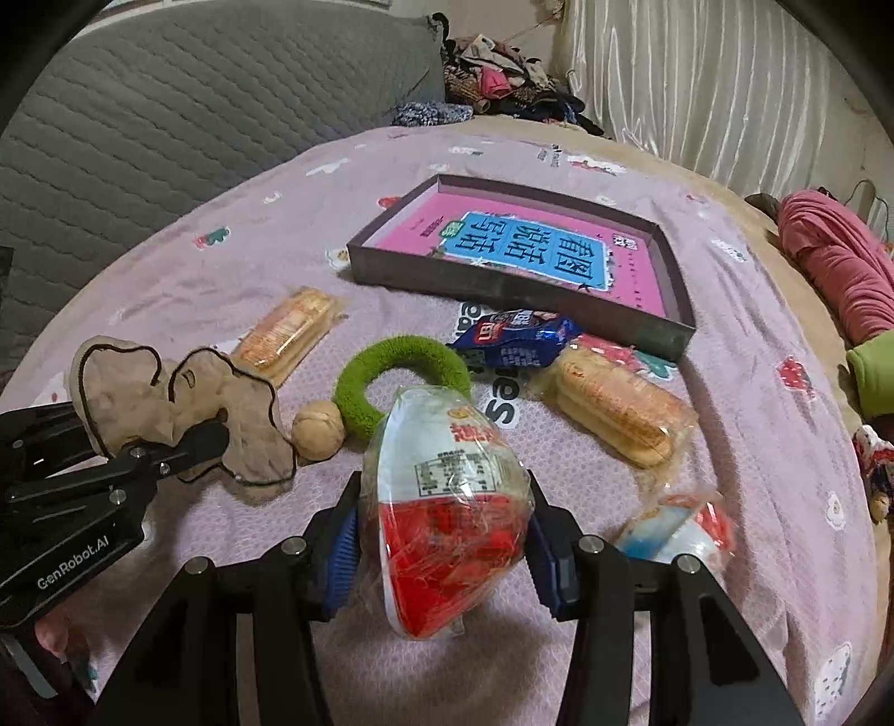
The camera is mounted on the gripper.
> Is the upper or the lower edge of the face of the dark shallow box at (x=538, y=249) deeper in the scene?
The upper edge
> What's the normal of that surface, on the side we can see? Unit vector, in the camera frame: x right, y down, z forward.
[0.00, -0.67, -0.74]
